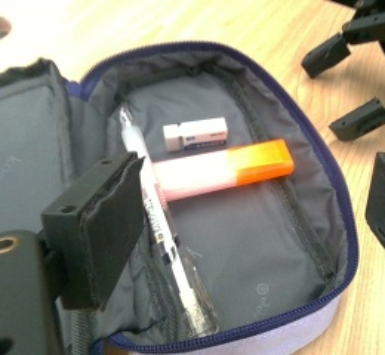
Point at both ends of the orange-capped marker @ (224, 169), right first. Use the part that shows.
(291, 156) and (157, 182)
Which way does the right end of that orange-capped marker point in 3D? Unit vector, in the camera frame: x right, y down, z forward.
(0.98, -0.19, 0.07)
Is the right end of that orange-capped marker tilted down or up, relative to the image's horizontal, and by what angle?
11 degrees up
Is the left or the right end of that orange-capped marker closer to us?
left
